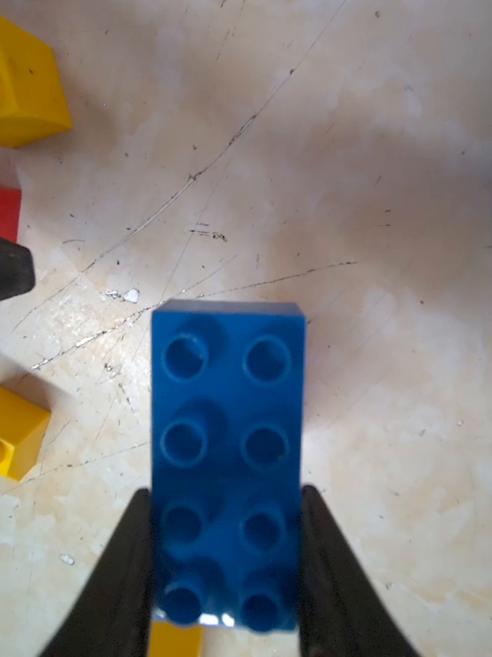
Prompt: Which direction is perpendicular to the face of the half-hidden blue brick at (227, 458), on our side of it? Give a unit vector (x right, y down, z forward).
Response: x=0.00, y=0.13, z=-0.99

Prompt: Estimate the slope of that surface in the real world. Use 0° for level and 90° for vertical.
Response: 10°

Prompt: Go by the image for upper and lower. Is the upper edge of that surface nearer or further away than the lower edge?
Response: nearer

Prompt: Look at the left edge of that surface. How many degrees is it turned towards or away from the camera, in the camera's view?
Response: away by 3°

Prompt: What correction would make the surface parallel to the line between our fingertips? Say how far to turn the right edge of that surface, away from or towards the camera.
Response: turn it away from the camera by 4°

